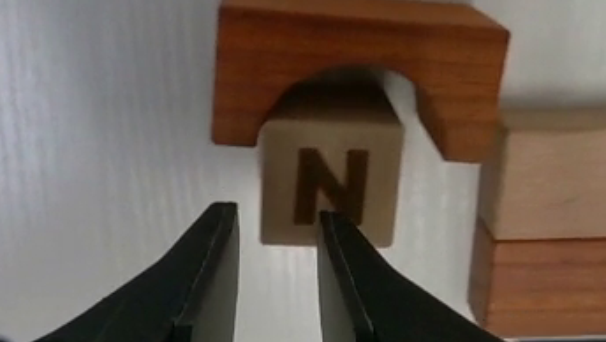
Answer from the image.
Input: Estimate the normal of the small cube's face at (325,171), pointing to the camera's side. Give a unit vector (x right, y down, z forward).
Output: [0.07, 0.37, -0.93]
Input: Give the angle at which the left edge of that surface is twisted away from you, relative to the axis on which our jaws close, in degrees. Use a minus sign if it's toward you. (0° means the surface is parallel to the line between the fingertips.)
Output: -2
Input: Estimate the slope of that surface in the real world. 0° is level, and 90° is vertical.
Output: 2°
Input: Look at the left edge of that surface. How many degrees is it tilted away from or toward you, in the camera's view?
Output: Toward by 6°
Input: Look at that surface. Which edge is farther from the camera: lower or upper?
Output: Lower
